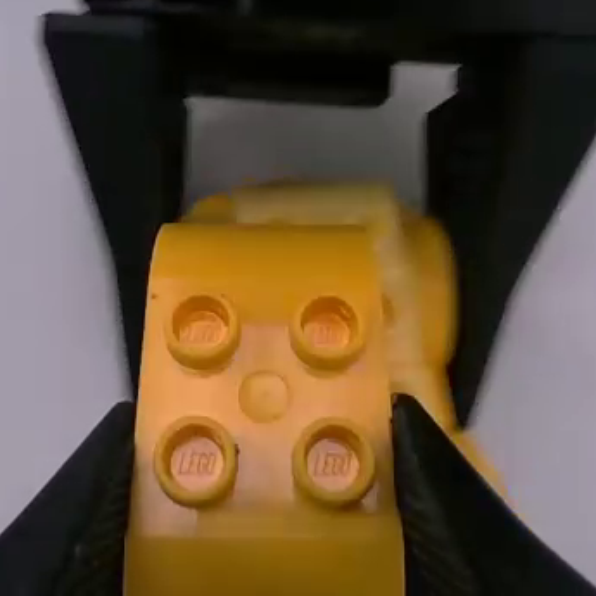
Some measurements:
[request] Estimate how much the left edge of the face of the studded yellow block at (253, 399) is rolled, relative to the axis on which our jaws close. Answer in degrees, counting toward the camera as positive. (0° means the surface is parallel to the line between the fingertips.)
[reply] 0
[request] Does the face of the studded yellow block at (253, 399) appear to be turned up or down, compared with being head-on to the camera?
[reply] up
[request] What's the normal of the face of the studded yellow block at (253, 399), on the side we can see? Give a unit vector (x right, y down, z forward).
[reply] x=0.04, y=-0.38, z=-0.93
